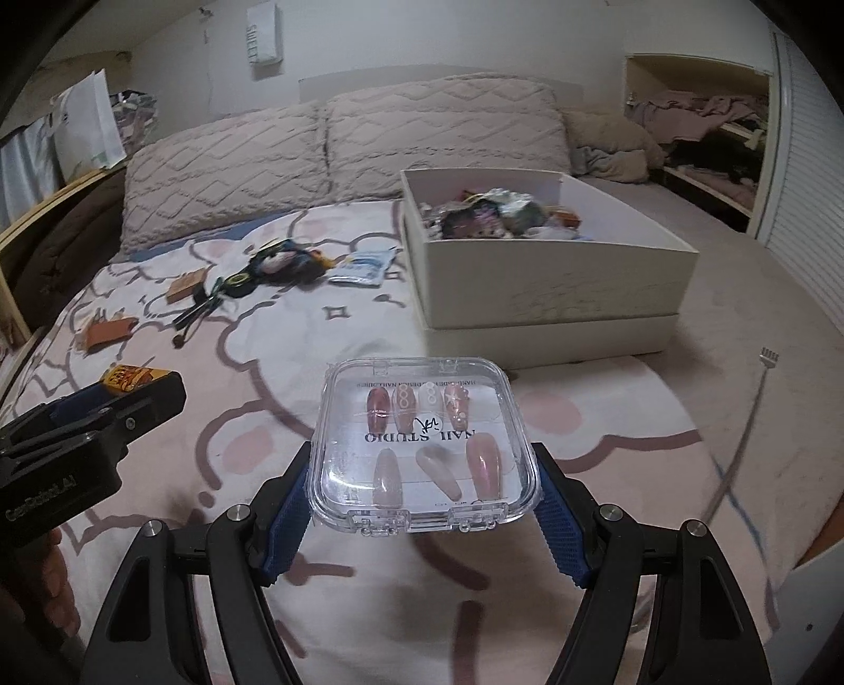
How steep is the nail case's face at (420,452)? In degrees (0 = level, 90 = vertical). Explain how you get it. Normal (right, down, forward): [0.05, -0.69, -0.72]
Up: [-0.06, -0.81, -0.59]
Result: 12 degrees
